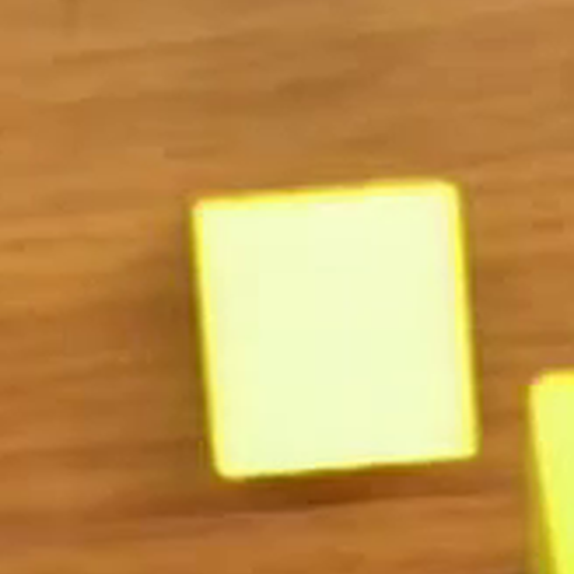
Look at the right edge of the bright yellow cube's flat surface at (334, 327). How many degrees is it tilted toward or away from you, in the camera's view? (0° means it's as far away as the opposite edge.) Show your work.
Normal (right, down, forward): (-0.01, 0.07, -1.00)
Result: 1 degree away
